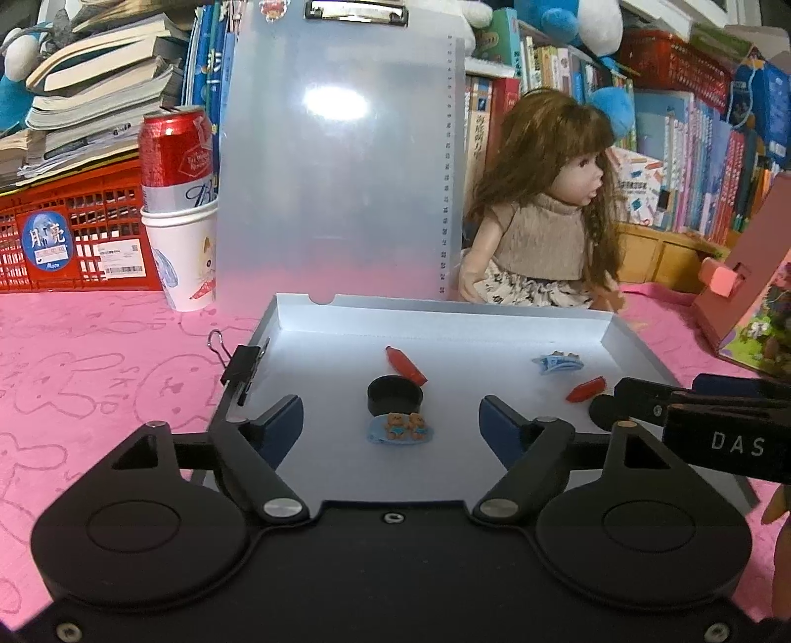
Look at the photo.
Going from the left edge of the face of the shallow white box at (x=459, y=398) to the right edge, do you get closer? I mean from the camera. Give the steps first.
Normal (right, down, forward): (0.10, -0.83, -0.55)
Result: No.
